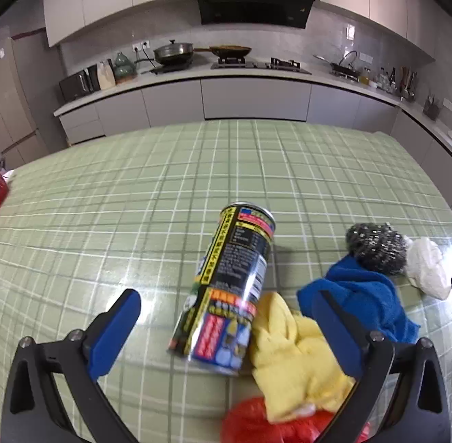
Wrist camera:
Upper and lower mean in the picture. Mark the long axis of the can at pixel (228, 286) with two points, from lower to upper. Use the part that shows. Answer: (200, 366) and (253, 204)
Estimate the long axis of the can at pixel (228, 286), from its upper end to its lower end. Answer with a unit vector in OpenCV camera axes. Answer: [-0.29, 0.75, -0.60]
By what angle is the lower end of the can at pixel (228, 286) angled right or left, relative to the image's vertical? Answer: left by 18 degrees
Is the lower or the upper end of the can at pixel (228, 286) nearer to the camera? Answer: the lower end
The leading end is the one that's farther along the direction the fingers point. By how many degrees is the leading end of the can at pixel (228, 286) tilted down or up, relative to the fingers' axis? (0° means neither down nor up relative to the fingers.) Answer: up by 39 degrees
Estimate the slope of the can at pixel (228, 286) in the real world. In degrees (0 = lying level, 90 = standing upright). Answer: 0 degrees
